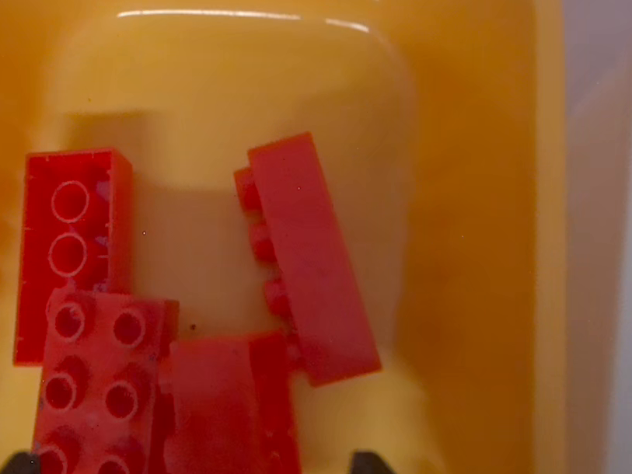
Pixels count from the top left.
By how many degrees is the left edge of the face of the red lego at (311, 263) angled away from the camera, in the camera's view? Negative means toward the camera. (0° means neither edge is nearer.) -4
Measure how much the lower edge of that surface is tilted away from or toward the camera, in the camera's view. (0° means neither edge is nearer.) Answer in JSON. {"direction": "toward", "degrees": 4}
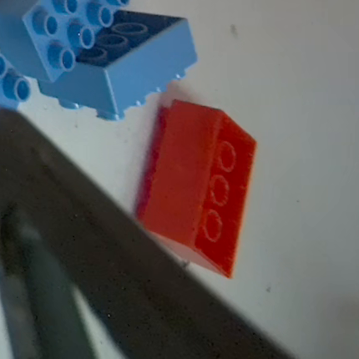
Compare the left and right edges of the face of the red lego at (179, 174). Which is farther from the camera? the left edge
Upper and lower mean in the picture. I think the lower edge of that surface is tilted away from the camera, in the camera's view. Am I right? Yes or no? no
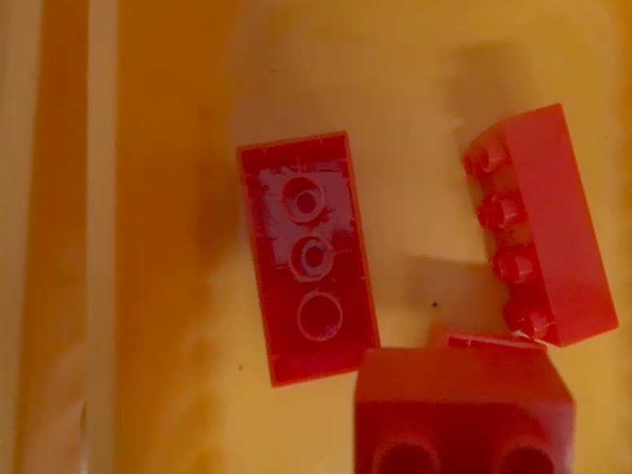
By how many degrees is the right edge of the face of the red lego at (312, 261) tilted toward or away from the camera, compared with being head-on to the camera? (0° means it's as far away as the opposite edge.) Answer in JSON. {"direction": "toward", "degrees": 3}
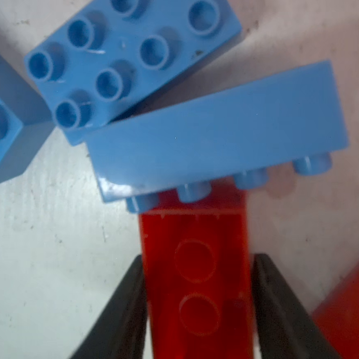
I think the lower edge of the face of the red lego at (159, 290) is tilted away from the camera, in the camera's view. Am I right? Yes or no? yes
